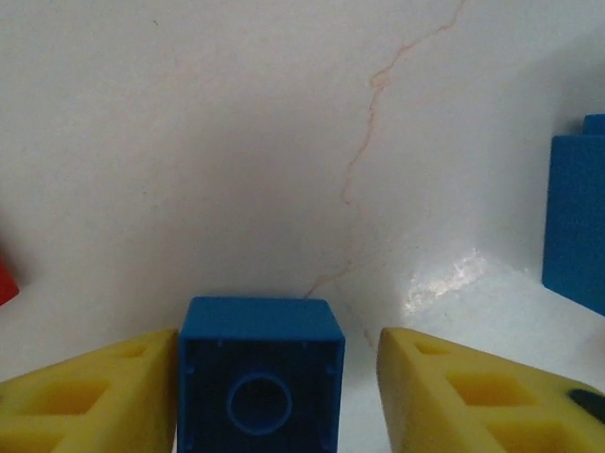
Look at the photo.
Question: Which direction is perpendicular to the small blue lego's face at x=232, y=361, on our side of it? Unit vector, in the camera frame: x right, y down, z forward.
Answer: (0.14, 0.23, -0.96)

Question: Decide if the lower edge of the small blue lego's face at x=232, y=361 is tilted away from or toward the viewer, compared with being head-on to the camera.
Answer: away

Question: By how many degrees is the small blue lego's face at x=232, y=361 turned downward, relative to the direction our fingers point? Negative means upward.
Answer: -17

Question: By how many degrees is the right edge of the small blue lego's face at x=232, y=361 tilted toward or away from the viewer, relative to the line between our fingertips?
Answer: away by 5 degrees

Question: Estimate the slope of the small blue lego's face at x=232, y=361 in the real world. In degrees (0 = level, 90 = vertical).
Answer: 1 degree

